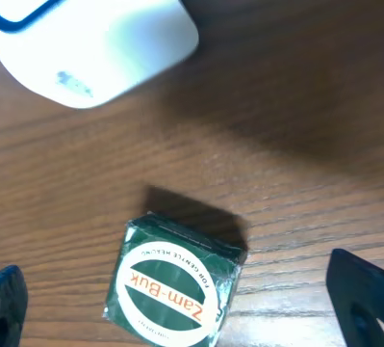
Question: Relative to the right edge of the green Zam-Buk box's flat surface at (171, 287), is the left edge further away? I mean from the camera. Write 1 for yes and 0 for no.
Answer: 1

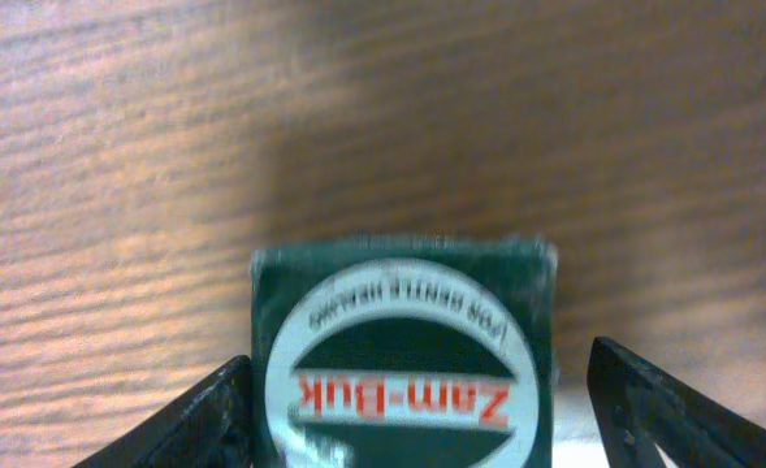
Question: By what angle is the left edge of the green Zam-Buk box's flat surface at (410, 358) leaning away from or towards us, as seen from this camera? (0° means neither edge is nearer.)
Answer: 6 deg away from us.

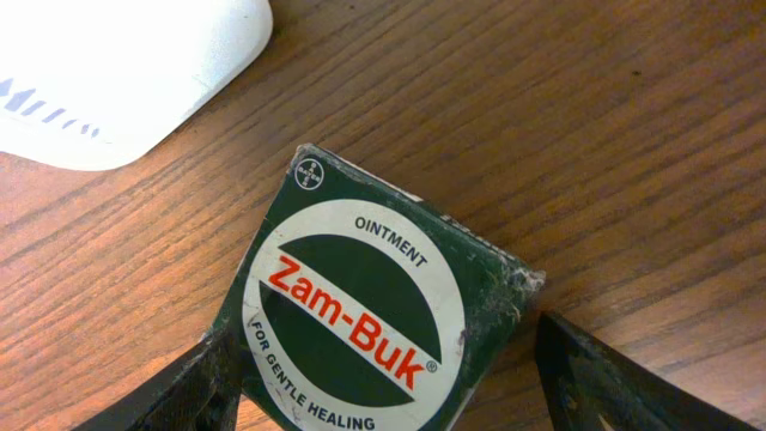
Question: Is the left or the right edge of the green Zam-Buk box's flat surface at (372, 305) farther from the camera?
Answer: The left edge.

